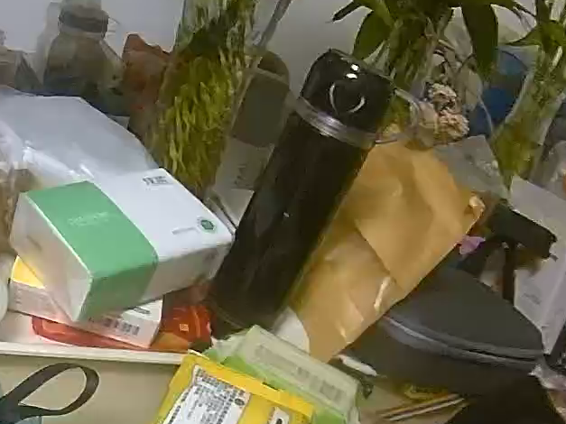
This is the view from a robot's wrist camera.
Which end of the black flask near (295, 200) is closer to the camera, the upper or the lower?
upper
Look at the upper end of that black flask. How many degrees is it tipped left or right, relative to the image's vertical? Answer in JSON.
{"direction": "right", "degrees": 26}
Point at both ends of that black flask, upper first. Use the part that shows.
(360, 63) and (224, 337)
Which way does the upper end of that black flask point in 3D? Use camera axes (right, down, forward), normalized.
x=0.43, y=-0.84, z=-0.33
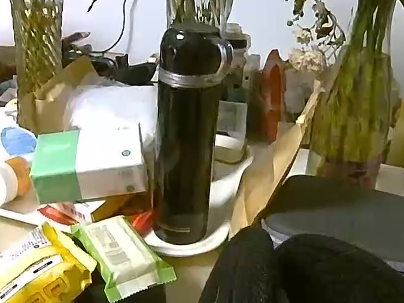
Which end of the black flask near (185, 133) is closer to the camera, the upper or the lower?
upper
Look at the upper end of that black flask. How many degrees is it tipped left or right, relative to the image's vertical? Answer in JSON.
{"direction": "right", "degrees": 5}
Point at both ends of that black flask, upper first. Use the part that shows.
(197, 22) and (177, 244)
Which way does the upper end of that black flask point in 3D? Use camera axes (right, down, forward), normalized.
x=0.10, y=-0.88, z=-0.47
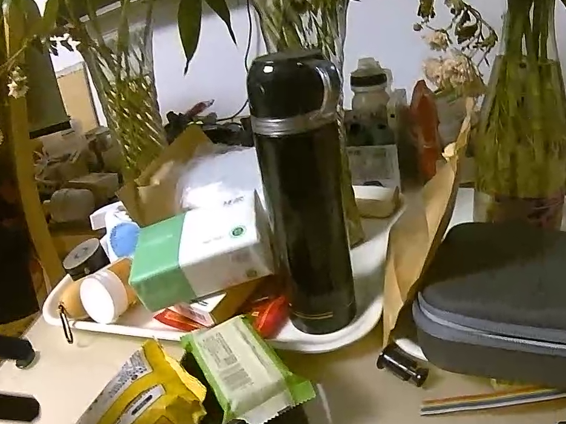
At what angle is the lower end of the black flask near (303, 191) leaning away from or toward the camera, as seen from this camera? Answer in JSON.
{"direction": "away", "degrees": 29}
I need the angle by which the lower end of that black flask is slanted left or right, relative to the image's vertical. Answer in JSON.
{"direction": "right", "degrees": 8}
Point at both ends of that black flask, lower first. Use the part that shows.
(326, 333) and (286, 51)
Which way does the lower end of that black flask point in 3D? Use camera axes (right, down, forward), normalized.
x=0.16, y=0.87, z=0.47
